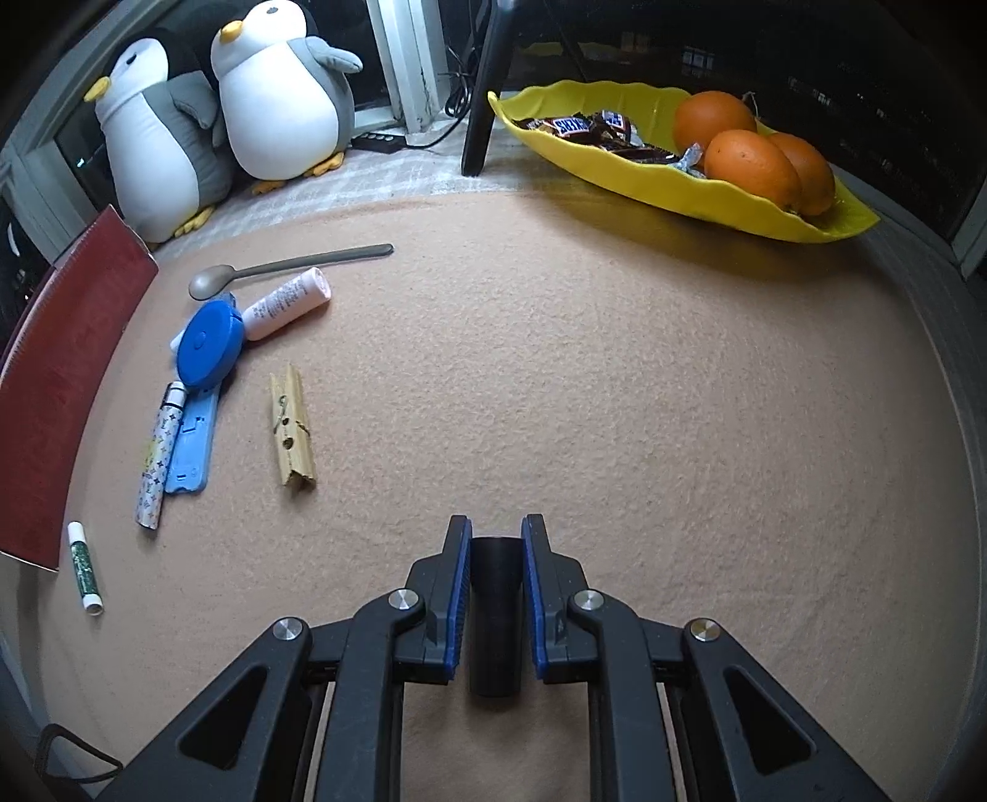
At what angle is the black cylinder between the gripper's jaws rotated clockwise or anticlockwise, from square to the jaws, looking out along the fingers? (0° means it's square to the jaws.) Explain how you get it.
Ends: upper (496, 536); lower (495, 697)
Axis, lower to upper (right, down, forward): [0.01, -0.97, 0.24]
Fingers: [0.00, -0.18, 0.98]
Result: 0°

